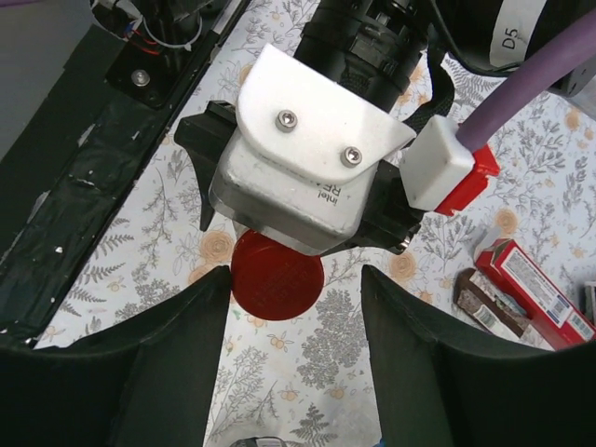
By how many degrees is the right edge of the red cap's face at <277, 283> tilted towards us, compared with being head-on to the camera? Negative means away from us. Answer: 0
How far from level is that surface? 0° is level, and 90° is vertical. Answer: 33°.
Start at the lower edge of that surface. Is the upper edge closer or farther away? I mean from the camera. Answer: Closer.
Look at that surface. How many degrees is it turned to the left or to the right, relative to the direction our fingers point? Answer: To the right by 3°.
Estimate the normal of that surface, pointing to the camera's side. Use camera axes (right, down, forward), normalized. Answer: (0.04, 0.41, -0.91)
